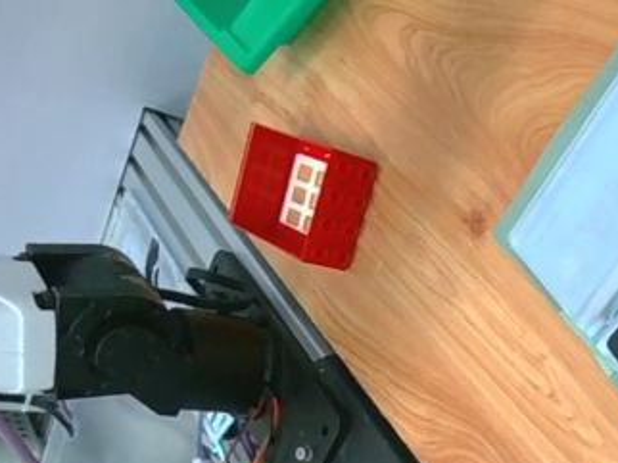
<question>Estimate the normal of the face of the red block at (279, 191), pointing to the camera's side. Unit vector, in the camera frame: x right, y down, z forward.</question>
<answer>x=-0.82, y=-0.16, z=-0.55</answer>
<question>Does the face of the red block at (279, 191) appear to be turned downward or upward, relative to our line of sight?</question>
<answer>up</answer>
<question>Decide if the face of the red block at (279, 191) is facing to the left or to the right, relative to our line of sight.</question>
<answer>left</answer>
